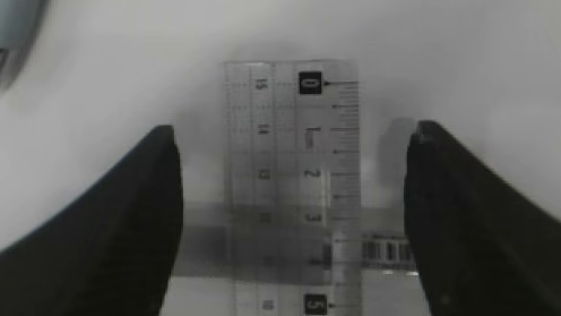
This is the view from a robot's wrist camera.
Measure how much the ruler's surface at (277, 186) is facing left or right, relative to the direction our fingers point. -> 11° left.
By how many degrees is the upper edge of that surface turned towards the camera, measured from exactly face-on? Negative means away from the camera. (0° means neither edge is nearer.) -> 22
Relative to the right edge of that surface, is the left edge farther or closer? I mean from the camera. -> Farther.
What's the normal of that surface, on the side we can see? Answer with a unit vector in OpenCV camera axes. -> (-0.17, 0.33, -0.93)
